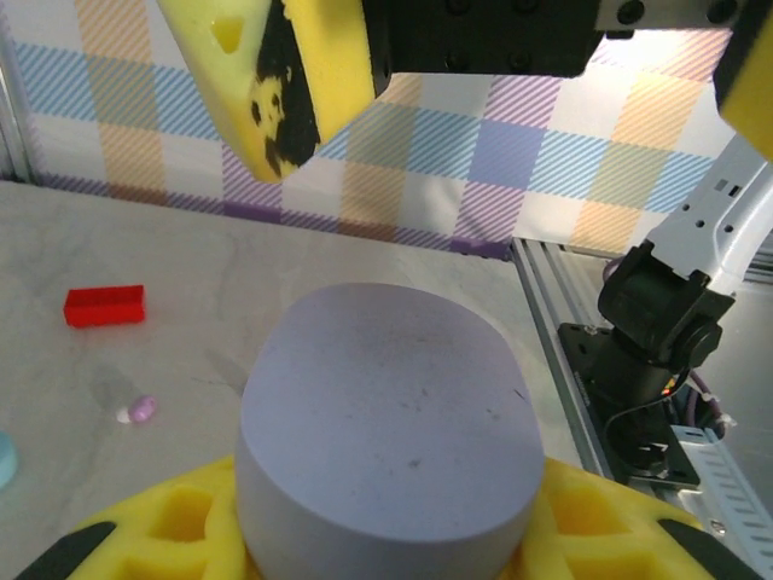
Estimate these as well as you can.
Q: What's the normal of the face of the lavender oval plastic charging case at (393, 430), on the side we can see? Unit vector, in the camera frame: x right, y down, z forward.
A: (0.15, -0.83, -0.54)
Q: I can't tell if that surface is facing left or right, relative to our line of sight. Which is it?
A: right
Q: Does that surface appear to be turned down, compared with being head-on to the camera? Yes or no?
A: no
